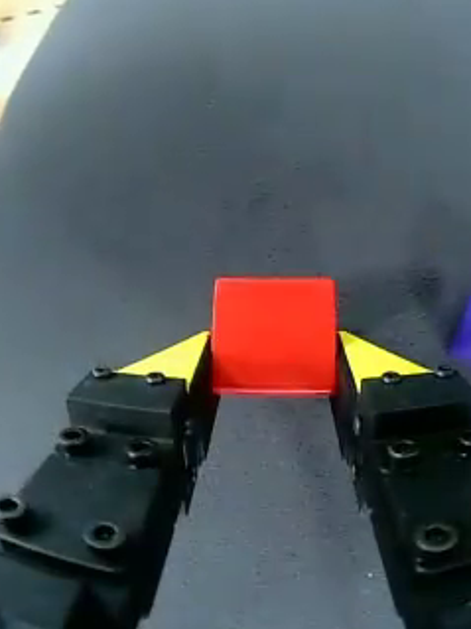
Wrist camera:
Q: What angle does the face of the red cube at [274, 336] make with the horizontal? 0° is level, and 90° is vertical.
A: 4 degrees
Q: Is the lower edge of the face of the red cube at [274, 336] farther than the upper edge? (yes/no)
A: no
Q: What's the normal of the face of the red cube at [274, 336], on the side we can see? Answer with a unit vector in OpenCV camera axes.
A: x=-0.09, y=-0.24, z=-0.97
